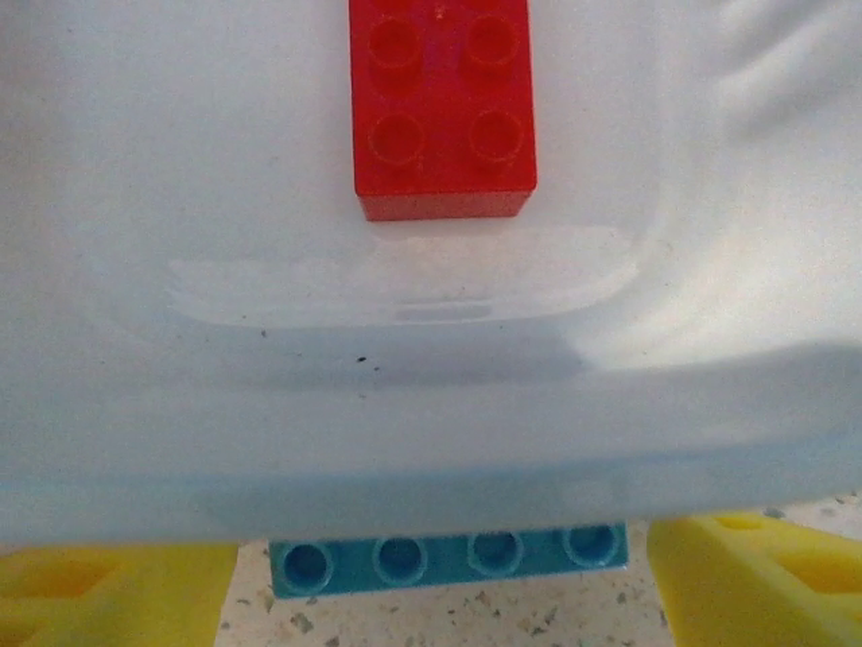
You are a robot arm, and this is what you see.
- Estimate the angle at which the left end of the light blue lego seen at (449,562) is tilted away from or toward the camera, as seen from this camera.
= 3 degrees toward
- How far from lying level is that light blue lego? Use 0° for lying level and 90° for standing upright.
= 3 degrees
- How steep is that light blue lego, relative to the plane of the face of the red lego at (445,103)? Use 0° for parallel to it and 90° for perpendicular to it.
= 3 degrees
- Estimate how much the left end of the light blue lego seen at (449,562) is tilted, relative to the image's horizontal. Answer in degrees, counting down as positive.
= 5
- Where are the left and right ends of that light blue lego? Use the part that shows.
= (268,576) and (630,546)
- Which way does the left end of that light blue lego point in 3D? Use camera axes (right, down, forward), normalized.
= (-1.00, 0.06, -0.05)
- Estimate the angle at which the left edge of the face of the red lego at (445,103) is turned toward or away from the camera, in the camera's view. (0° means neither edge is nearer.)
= 1 degree toward
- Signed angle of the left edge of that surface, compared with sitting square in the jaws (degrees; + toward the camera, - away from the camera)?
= 1
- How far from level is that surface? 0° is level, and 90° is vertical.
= 1 degree
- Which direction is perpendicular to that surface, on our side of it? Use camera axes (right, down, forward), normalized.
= (0.00, -0.01, -1.00)
